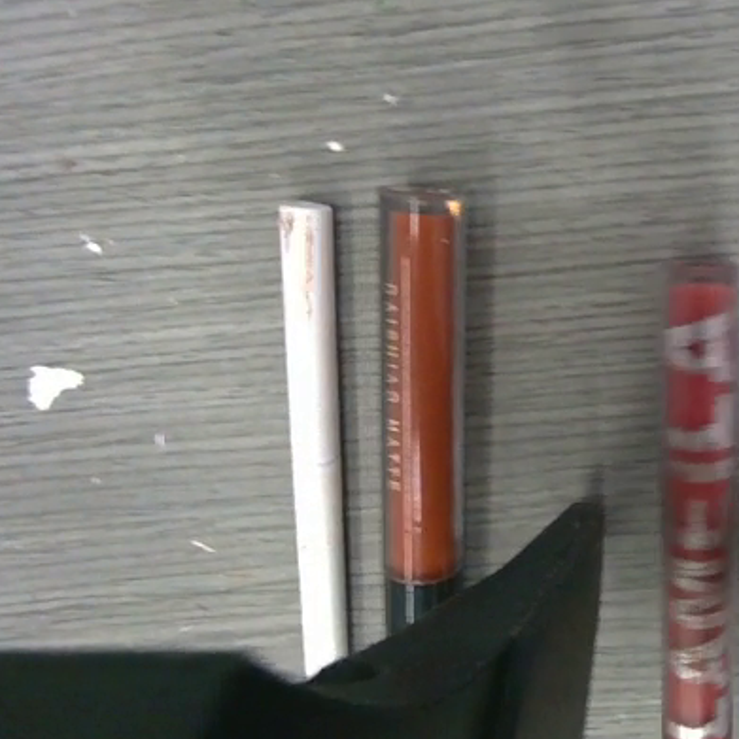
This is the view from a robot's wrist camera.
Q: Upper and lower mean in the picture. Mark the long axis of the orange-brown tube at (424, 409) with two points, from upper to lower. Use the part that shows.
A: (422, 188) and (427, 629)
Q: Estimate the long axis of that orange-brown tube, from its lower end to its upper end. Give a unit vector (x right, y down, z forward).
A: x=-0.02, y=-0.97, z=-0.24
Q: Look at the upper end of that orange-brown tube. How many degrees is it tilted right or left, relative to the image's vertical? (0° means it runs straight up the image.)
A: 1 degree left
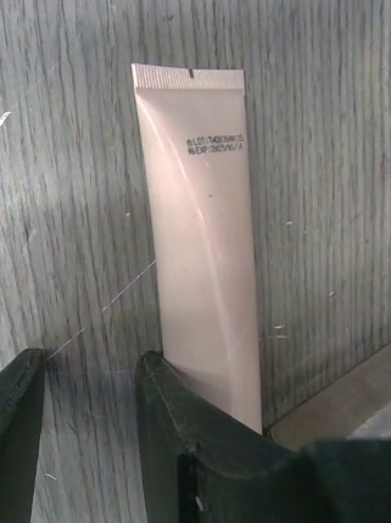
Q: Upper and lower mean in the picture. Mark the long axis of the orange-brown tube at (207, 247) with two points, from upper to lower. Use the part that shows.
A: (185, 53) and (227, 433)
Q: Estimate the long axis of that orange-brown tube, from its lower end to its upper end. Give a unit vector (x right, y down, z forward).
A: x=-0.12, y=-0.96, z=-0.26
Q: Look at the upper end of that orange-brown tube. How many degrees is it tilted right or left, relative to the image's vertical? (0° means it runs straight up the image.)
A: 6 degrees left
